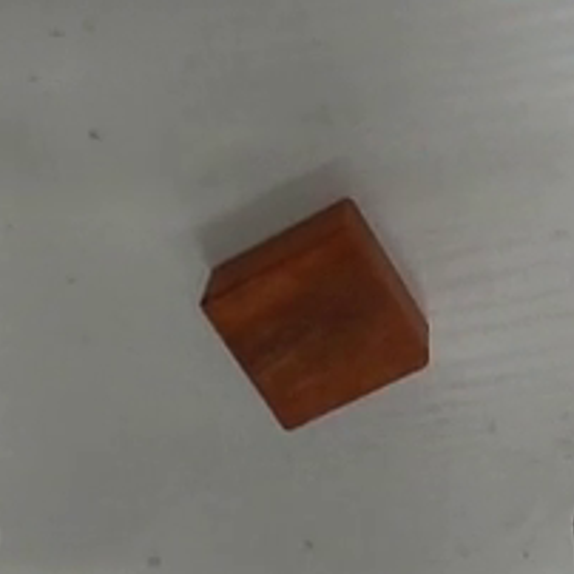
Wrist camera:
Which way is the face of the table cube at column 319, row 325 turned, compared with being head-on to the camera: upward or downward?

downward

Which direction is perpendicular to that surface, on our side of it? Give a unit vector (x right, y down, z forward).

[-0.07, 0.40, -0.91]

